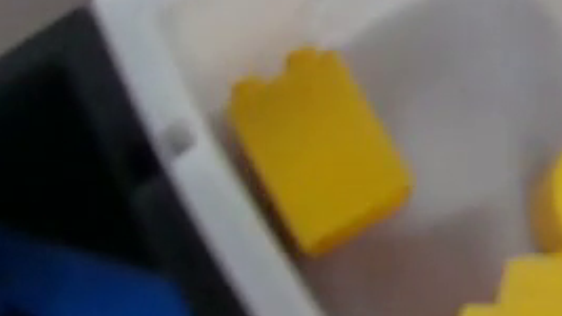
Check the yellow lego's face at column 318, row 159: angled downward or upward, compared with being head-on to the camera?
up

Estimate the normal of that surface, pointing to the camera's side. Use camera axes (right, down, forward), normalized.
[-0.14, -0.21, -0.97]

